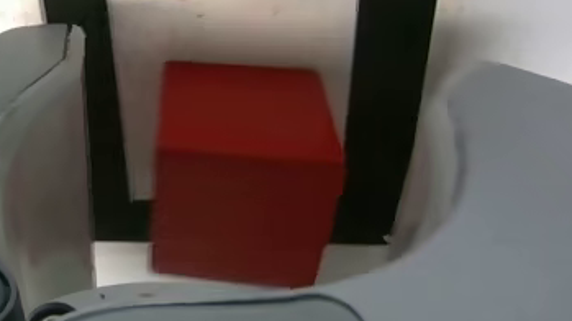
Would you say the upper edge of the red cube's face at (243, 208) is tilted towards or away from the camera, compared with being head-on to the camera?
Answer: Towards
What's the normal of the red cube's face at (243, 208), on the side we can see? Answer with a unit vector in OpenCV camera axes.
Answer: x=0.09, y=0.59, z=-0.80
